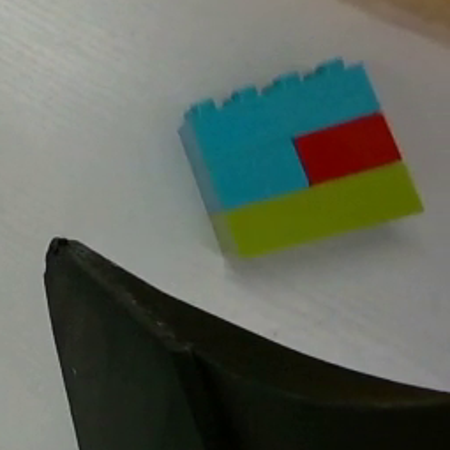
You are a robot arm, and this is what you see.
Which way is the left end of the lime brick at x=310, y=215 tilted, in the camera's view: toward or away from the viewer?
Toward the viewer.
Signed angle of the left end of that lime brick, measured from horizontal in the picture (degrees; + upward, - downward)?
-15
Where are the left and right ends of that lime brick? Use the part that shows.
x=218, y=240 and x=415, y=188
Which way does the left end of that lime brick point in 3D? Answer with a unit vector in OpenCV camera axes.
(-0.94, 0.29, -0.17)
